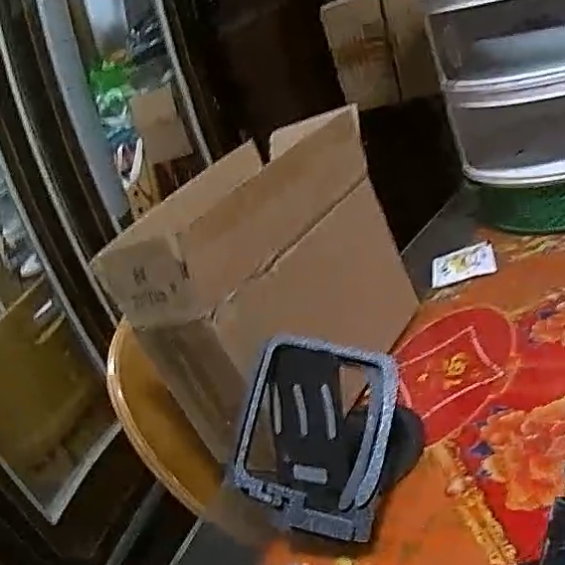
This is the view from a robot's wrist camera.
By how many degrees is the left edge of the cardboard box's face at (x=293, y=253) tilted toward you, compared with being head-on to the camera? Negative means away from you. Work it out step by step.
Normal (right, down, forward): (0.71, -0.04, -0.70)
Result: 47
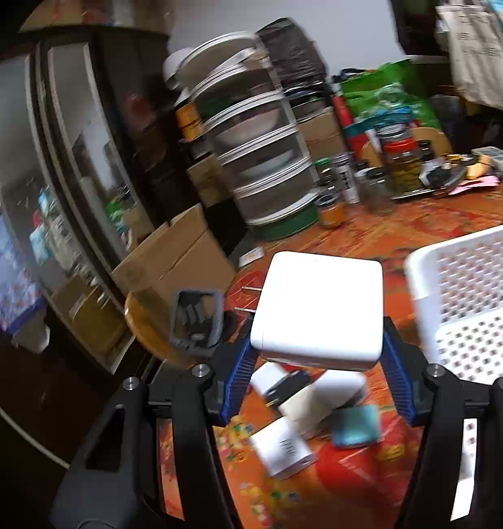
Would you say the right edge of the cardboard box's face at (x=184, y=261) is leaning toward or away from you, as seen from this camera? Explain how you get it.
Normal (right, down, forward): (0.83, -0.19, -0.53)
Result: Away.
